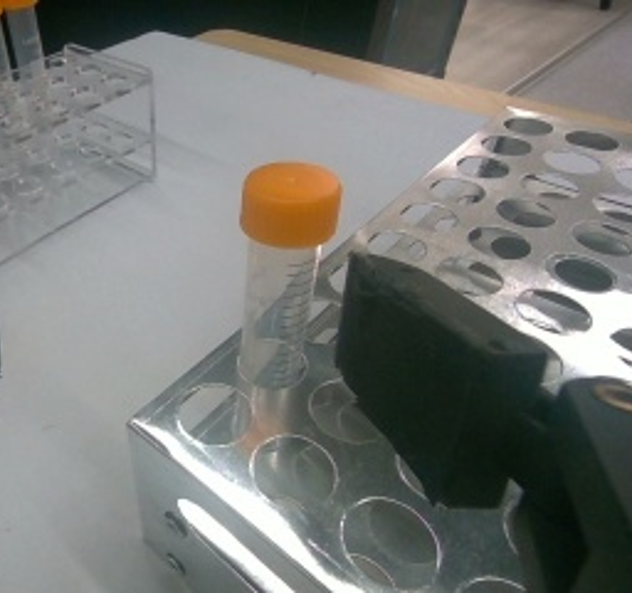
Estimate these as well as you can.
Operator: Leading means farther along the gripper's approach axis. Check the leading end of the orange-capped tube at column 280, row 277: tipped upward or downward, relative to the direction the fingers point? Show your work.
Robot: Ends: lower column 265, row 389; upper column 296, row 163
Axis, upper to lower (right, down, forward): (-0.14, 0.79, 0.60)
Fingers: (-0.32, -0.31, 0.90)
Result: Down
